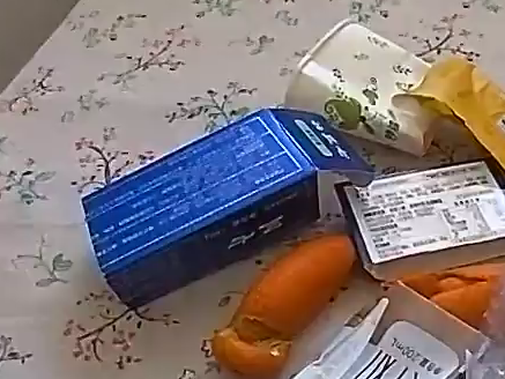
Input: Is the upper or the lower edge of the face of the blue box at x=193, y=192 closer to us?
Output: the lower edge
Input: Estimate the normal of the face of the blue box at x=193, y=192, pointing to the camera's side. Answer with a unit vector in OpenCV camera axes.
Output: x=-0.17, y=-0.67, z=-0.72
